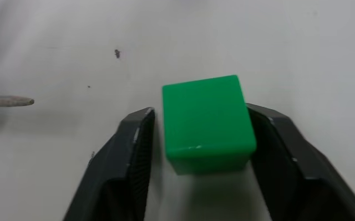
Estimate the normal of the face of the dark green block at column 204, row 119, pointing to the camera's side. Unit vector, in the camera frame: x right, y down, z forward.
[-0.11, -0.47, -0.88]
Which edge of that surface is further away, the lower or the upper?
Upper.
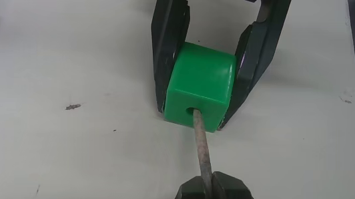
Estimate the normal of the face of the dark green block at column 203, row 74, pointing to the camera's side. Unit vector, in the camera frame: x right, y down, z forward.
[0.08, -0.52, -0.85]
